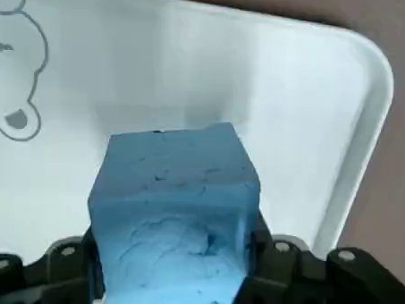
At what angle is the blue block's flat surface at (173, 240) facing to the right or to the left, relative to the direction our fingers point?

7° right

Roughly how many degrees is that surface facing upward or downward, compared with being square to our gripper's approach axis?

1° down

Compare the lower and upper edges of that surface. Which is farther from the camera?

lower

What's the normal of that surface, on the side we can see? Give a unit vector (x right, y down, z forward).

(0.11, 0.30, -0.95)

